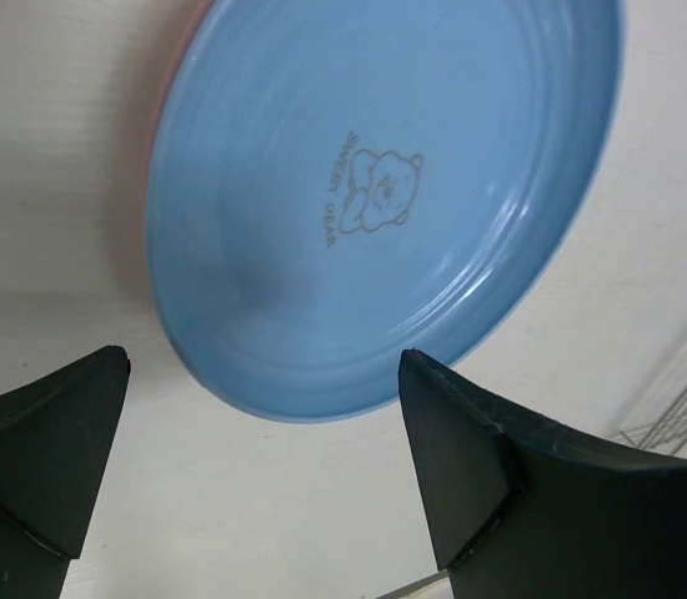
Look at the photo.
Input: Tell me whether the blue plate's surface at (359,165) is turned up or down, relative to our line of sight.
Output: Down
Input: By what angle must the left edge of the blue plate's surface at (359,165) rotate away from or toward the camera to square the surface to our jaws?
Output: Turn it 26 deg away from the camera
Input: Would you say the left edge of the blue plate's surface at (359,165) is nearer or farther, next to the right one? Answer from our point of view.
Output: Nearer
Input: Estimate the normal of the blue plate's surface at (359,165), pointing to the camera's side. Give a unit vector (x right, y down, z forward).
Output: [0.52, 0.54, -0.67]
